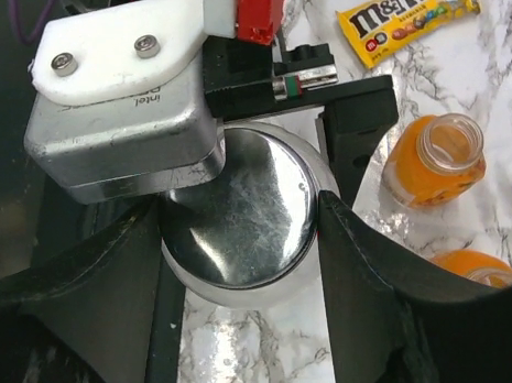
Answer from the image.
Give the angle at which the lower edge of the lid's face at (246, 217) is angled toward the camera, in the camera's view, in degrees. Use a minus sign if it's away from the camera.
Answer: 2
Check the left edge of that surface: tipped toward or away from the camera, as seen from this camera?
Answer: Away.
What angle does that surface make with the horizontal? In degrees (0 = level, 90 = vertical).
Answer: 4°.
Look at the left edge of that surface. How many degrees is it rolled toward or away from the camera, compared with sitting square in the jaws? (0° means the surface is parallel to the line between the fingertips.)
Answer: 8° away.
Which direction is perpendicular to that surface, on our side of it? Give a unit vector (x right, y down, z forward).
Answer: (-0.15, -0.10, -0.98)
